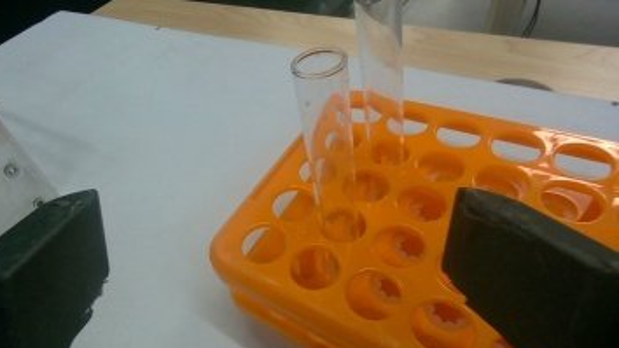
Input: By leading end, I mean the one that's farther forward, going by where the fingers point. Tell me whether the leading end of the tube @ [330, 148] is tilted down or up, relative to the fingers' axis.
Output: down
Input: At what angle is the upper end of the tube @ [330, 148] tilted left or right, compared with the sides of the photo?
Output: 8° left
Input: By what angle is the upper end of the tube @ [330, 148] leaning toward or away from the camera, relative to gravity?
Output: 1° away
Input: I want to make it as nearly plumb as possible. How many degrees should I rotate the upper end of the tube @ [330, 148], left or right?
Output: turn it 4° right
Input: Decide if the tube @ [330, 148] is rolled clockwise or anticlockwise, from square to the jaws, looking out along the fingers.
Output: anticlockwise
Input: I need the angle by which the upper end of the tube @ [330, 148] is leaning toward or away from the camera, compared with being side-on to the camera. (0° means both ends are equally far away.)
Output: 44° toward
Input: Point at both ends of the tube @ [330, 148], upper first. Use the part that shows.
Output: [316, 48] and [342, 242]
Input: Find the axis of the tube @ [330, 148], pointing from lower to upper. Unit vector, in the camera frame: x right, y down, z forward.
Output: x=-0.14, y=-0.71, z=-0.69
